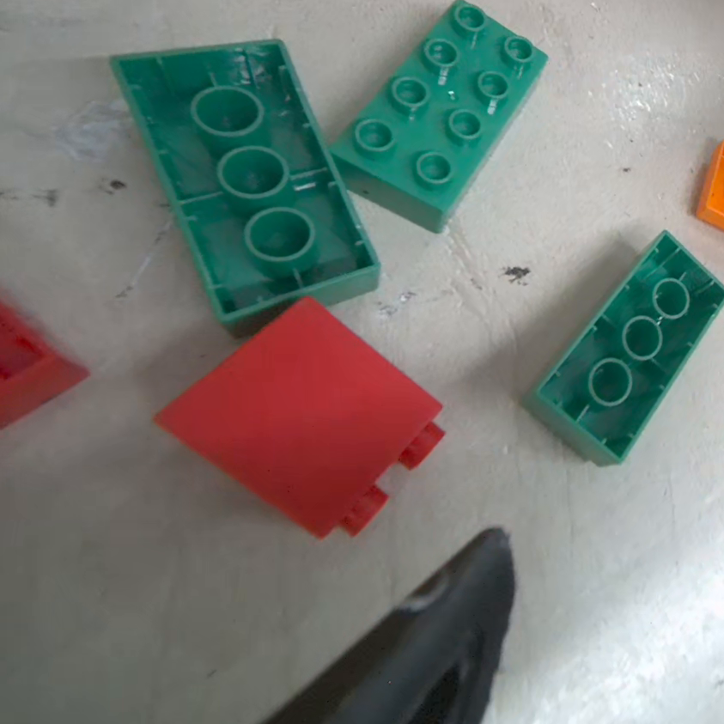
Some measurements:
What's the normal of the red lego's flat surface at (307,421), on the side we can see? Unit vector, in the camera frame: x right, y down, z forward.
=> (-0.01, -0.18, -0.98)
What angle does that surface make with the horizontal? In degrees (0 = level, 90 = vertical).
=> 1°
